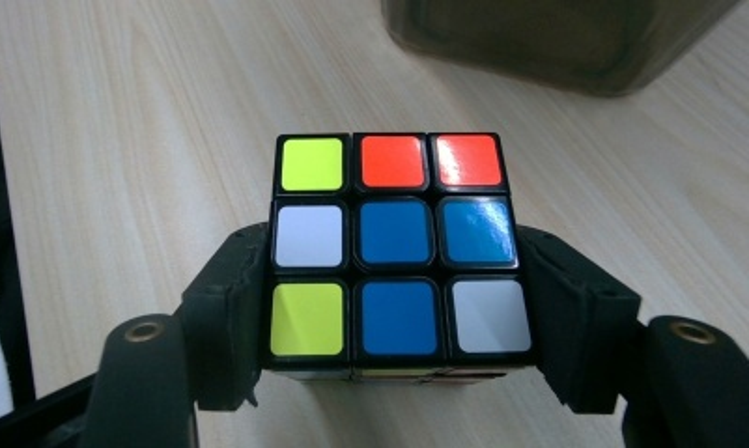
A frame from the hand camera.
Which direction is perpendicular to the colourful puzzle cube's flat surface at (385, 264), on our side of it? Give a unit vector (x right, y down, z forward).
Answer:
[0.03, -0.37, -0.93]
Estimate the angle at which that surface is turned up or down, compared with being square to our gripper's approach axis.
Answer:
up by 40 degrees
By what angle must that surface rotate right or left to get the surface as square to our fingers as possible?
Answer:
turn it right by 2 degrees
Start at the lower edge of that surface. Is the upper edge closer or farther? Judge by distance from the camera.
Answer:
farther
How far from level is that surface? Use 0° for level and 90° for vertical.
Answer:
3 degrees
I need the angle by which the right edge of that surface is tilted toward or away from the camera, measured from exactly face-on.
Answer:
away by 4 degrees
